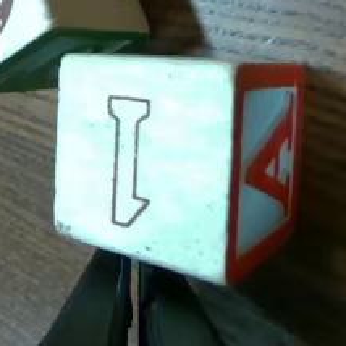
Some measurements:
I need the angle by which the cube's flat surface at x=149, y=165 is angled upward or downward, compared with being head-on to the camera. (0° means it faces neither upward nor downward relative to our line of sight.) 11 degrees down
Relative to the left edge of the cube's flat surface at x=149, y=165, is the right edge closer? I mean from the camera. Yes
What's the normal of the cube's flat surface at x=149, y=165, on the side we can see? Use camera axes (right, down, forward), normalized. [-0.48, 0.18, -0.86]
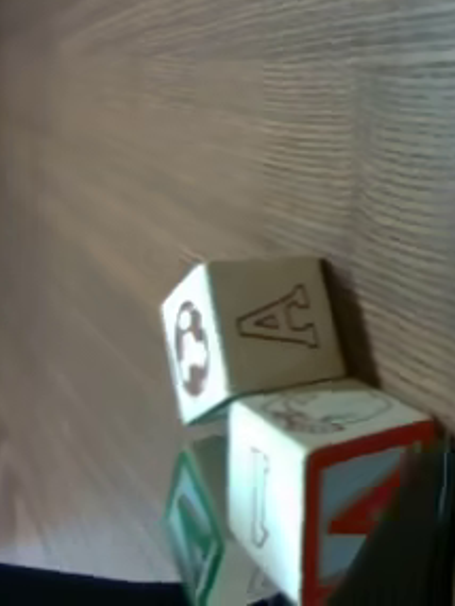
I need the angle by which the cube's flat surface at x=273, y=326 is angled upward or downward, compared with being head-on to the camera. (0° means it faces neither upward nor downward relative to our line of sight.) 20 degrees up
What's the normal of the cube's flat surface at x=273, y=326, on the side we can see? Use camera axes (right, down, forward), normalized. [0.32, -0.35, -0.88]
